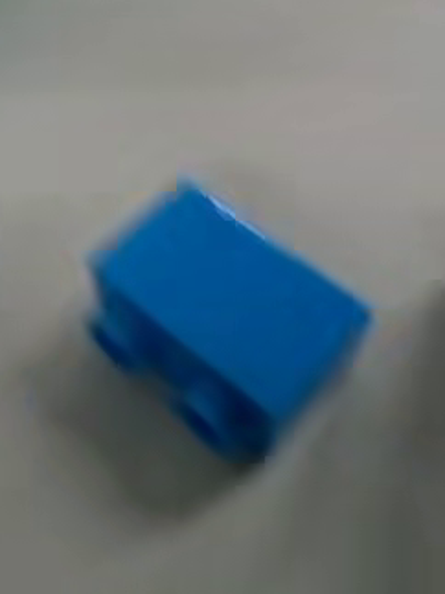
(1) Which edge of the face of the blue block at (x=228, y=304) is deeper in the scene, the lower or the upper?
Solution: Upper
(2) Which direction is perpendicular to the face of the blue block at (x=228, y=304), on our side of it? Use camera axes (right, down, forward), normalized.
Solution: x=-0.02, y=-0.48, z=-0.87
